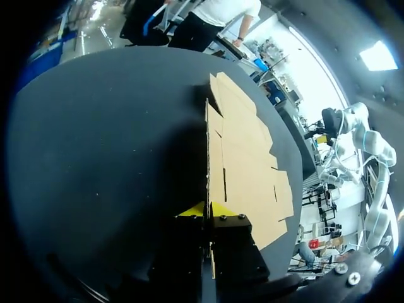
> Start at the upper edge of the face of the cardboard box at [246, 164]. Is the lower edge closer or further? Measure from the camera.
closer
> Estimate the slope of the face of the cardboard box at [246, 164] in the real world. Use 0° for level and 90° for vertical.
2°
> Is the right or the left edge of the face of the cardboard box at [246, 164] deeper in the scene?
right
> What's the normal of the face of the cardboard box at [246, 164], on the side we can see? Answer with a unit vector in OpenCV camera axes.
[0.57, -0.37, -0.73]
